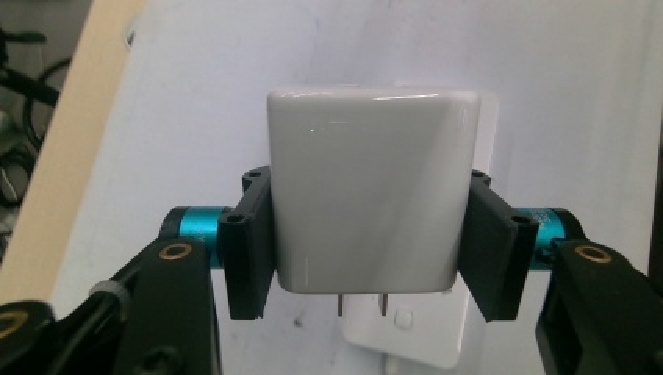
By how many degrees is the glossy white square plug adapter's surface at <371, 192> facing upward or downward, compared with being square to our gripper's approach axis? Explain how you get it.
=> Normal (right, down, forward): (0.01, 0.27, -0.96)
Fingers: (0.00, -0.30, 0.95)
Result: Up by 2 degrees.
